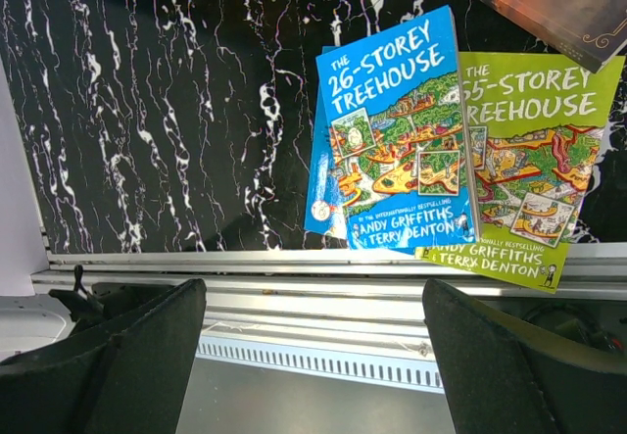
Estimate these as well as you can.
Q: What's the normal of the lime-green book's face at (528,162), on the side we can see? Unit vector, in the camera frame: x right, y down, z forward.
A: (-0.47, 0.15, -0.87)
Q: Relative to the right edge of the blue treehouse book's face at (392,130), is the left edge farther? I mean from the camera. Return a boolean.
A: true
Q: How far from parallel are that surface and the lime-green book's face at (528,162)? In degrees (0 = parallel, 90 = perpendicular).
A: 5°
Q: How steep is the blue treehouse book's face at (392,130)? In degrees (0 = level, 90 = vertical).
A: 6°
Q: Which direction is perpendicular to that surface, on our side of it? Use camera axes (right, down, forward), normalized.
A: (-0.54, 0.15, -0.83)
